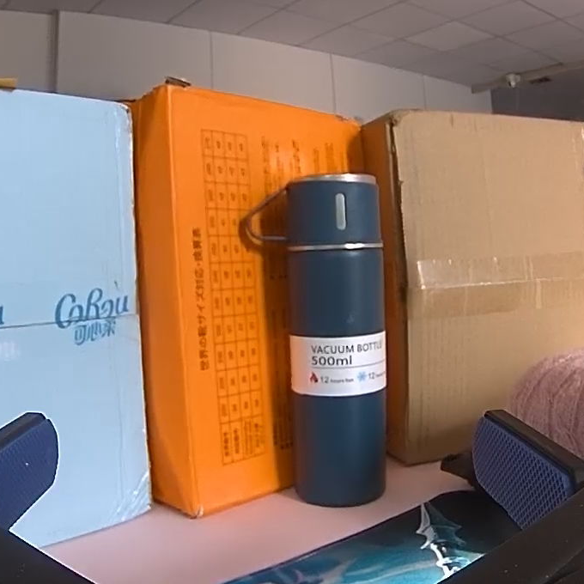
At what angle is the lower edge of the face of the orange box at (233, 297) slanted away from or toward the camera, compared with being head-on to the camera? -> toward by 2 degrees
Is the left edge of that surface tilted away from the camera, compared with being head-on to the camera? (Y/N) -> N
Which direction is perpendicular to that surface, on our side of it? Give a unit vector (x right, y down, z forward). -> [0.70, -0.03, -0.72]
